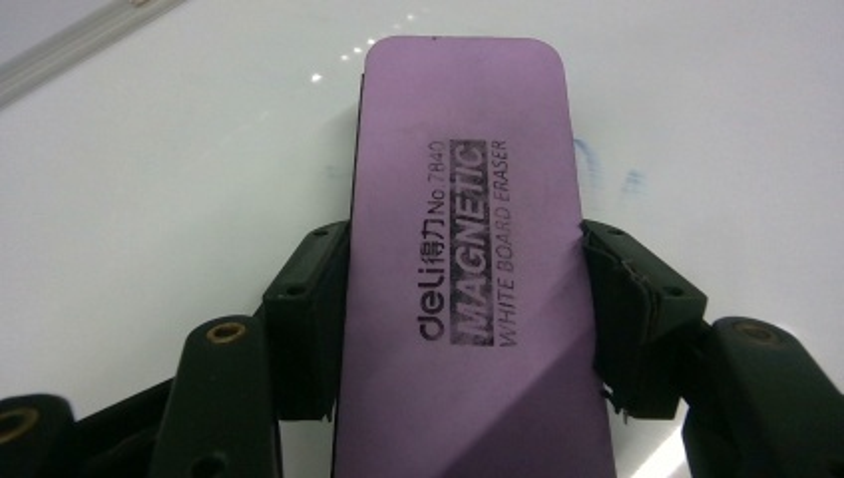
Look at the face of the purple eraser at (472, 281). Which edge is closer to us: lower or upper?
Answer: lower
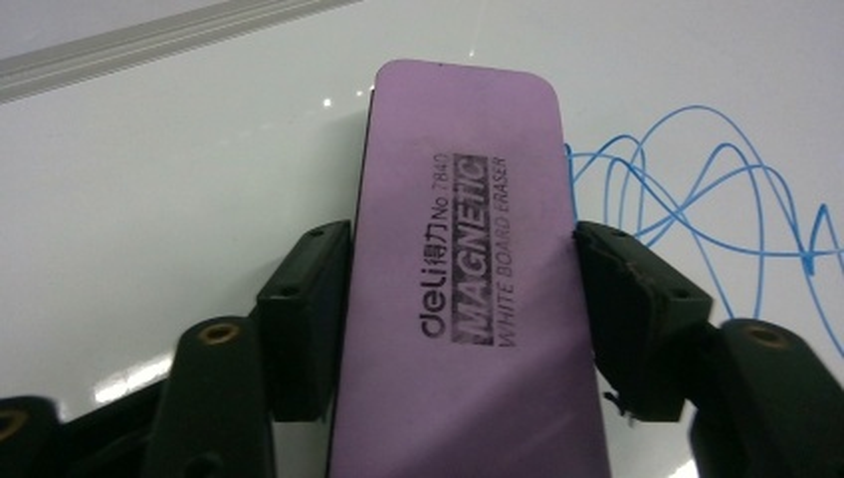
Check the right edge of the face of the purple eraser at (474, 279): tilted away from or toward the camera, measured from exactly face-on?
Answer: away
